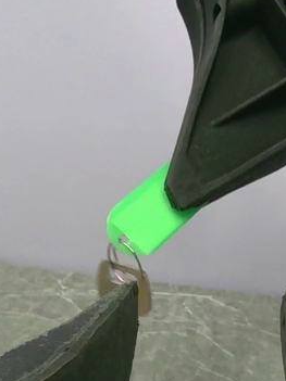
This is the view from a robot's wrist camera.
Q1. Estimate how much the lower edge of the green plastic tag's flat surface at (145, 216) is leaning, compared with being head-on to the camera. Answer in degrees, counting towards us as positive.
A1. 22

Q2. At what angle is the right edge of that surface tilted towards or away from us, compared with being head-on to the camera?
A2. 8° away

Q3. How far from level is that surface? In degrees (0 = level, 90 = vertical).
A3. 52°

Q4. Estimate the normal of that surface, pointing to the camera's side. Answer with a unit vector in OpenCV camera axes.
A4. x=0.12, y=-0.41, z=-0.90

